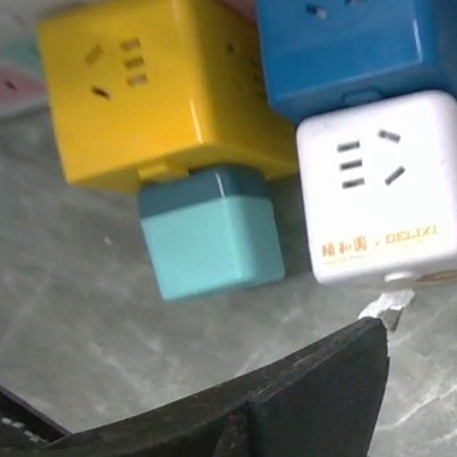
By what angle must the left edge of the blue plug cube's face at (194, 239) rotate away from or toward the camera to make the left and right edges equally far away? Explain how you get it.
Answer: Normal (right, down, forward): x=-0.56, y=0.03, z=-0.83
Result: Turn it toward the camera by 37 degrees
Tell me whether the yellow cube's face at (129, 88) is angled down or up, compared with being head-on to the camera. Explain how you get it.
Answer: Normal (right, down, forward): x=-0.59, y=-0.08, z=-0.81
Result: Up
